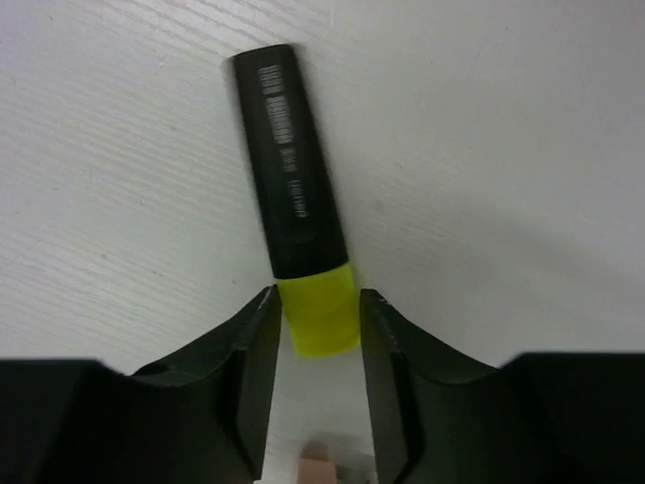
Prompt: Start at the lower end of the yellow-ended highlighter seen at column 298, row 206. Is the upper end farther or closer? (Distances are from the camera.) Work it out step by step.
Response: Ends: upper column 262, row 48; lower column 332, row 354
Axis, lower to upper (right, down, forward): (-0.21, -0.94, -0.28)
Result: Closer

